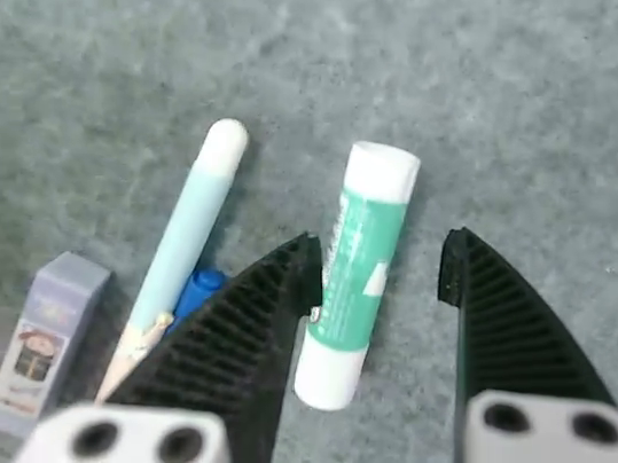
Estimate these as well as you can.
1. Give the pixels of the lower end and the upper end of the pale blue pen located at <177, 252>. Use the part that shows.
<110, 404> and <236, 120>
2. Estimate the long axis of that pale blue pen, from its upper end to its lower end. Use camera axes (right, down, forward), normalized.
x=-0.42, y=0.85, z=0.32
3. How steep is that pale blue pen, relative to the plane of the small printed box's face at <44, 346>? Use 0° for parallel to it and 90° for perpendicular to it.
0 degrees
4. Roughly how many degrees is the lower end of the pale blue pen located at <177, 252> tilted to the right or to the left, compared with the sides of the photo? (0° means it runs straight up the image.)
24 degrees to the left
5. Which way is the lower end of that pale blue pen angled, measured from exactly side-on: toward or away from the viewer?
away from the viewer
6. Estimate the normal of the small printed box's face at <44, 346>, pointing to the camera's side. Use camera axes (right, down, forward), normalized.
x=-0.04, y=0.34, z=-0.94
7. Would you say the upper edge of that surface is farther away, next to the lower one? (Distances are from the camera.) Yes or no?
no
